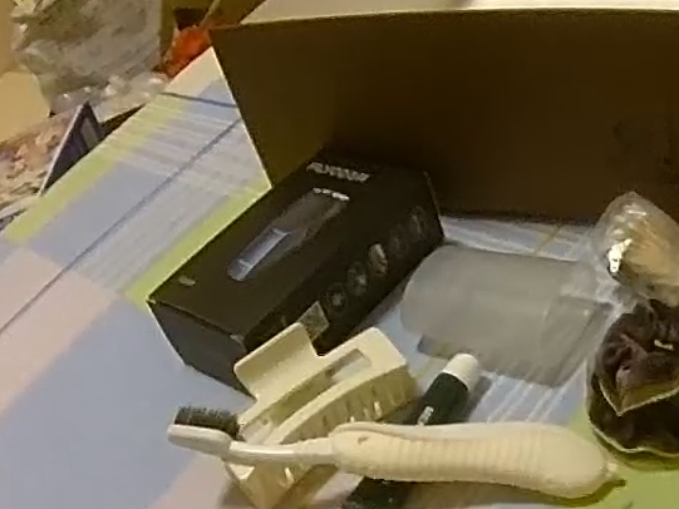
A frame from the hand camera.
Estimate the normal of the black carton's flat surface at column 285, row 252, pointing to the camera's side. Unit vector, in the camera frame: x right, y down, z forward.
(-0.30, -0.77, -0.56)
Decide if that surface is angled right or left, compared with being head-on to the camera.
Left.
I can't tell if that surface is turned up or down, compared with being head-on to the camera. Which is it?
Up.
